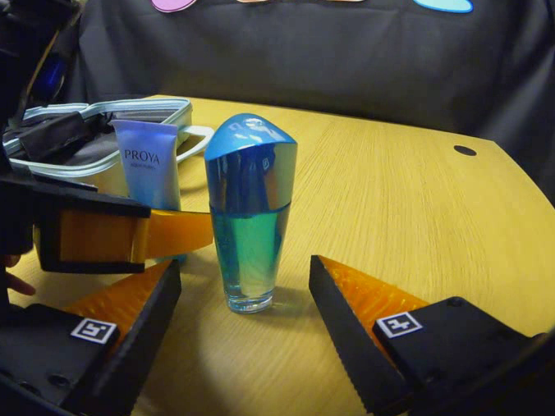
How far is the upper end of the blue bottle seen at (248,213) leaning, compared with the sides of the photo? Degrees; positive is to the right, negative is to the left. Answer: -2
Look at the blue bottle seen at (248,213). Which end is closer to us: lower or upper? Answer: The upper end
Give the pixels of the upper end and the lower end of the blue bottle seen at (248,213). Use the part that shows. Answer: (245,113) and (251,313)
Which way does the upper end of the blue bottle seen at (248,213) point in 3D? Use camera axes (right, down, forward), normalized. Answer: [0.03, -0.81, -0.58]
